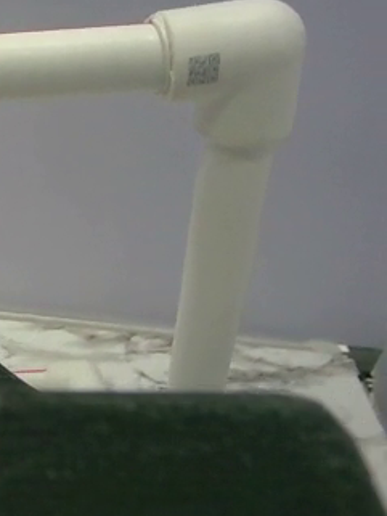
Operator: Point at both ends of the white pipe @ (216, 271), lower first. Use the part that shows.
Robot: (193, 394) and (238, 148)
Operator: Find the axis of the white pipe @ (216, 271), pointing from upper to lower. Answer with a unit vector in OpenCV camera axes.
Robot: (-0.13, 0.83, 0.55)
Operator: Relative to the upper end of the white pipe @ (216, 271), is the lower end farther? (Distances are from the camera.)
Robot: Yes
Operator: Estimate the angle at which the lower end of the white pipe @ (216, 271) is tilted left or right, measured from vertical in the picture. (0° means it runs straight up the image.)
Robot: Left by 10 degrees
